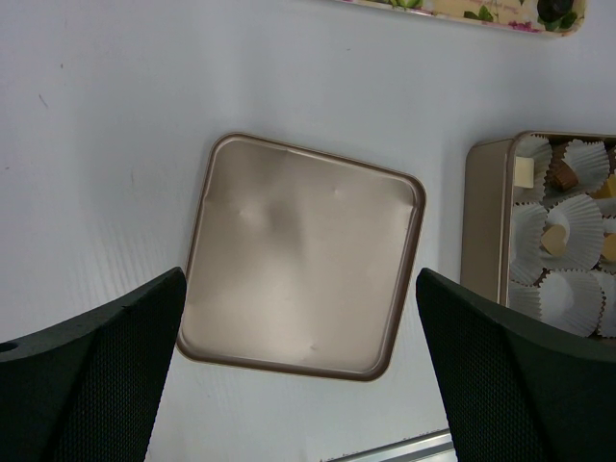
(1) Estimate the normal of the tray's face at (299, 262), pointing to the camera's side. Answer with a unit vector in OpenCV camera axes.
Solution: x=0.19, y=0.08, z=-0.98
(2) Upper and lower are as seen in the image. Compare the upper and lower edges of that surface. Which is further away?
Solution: Lower.
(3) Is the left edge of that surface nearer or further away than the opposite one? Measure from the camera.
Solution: Nearer.
